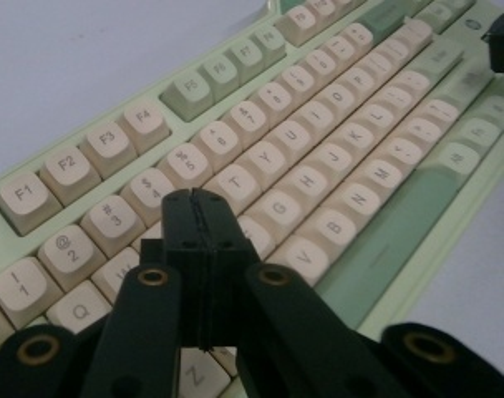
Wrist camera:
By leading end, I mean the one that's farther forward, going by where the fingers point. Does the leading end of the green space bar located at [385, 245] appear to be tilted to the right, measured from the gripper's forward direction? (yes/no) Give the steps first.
Ends: upper [444, 170]; lower [331, 312]
Axis, lower to upper (right, down, forward): x=0.61, y=-0.56, z=0.56
Fingers: x=-0.25, y=-0.30, z=0.92
Result: yes
